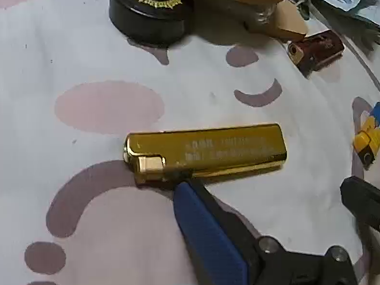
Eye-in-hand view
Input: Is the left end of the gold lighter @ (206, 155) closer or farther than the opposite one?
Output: Closer.
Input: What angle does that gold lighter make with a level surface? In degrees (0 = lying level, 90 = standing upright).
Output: 1°.
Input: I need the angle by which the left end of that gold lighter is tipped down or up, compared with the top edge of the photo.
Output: 6° down.
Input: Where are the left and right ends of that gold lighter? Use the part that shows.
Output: (123, 162) and (286, 144)
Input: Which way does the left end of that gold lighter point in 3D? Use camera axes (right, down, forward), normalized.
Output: x=-0.91, y=0.06, z=-0.42
